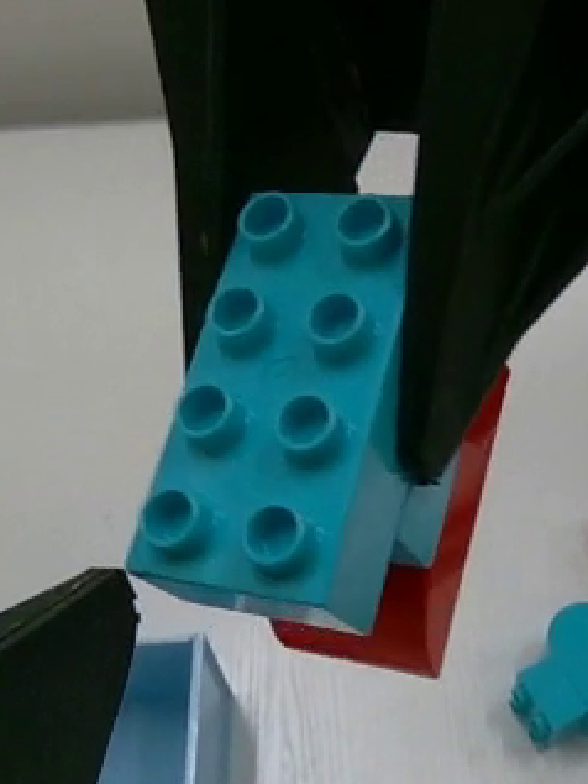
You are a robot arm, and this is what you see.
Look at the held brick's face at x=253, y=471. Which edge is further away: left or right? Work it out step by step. Normal (right, down, forward): [-0.36, -0.43, -0.83]
Result: The left edge
